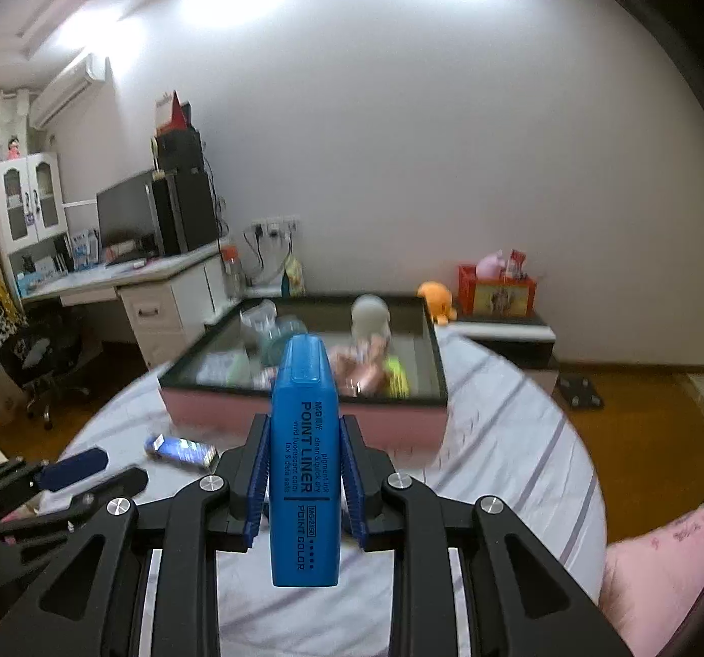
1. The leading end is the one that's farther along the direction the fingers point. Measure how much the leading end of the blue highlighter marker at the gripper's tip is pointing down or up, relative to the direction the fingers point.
48 degrees up
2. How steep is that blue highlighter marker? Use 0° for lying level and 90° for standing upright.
33 degrees
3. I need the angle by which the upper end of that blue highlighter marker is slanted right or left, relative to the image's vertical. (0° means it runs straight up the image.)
1 degree right
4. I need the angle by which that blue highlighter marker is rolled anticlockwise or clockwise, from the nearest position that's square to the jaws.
2 degrees clockwise
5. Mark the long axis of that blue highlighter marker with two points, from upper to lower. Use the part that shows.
(310, 334) and (303, 588)
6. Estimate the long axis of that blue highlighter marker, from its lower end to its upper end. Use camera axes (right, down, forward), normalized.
[-0.05, -0.86, 0.51]
